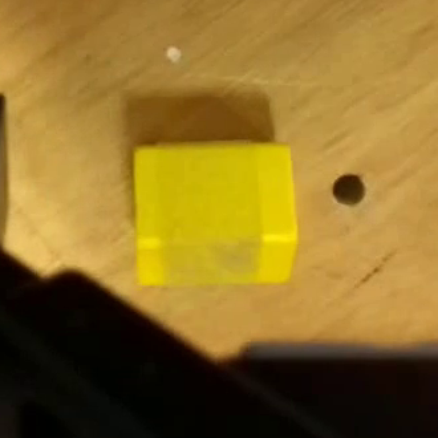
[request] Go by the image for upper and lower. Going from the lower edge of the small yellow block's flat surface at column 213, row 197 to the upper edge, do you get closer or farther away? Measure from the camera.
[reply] farther away
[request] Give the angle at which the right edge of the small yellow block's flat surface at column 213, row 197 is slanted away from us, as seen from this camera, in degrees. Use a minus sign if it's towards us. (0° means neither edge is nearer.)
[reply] 4
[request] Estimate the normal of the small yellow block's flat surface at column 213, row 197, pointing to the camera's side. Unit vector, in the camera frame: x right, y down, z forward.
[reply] x=0.07, y=-0.20, z=-0.98
